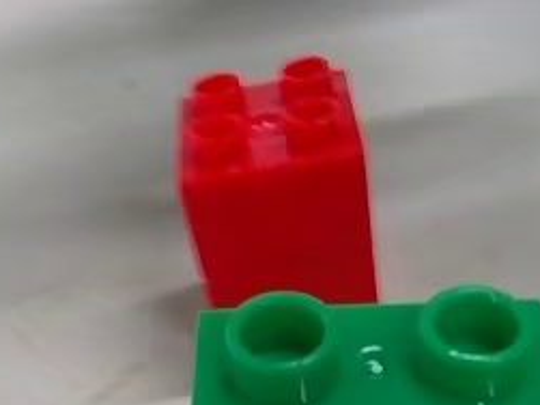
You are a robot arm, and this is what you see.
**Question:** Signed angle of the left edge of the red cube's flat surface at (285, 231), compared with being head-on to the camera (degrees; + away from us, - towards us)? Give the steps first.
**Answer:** Normal (right, down, forward): [0.08, 0.40, -0.92]
Result: -6

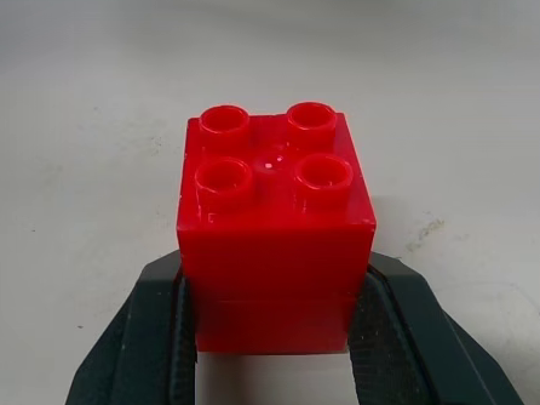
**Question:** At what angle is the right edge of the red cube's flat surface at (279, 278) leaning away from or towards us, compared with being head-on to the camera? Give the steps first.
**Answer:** Normal (right, down, forward): [0.04, 0.61, -0.79]
Result: away by 4 degrees

